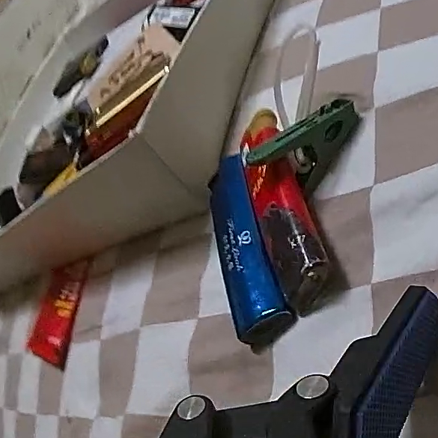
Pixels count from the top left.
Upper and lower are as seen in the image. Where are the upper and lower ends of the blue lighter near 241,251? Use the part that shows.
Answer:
221,157 and 270,342
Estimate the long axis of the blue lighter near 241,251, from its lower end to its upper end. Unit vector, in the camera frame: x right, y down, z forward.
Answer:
(-0.14, -0.68, 0.72)
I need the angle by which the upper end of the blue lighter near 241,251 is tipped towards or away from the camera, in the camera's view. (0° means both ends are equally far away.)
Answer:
44° away
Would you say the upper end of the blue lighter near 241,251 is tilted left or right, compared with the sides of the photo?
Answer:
left
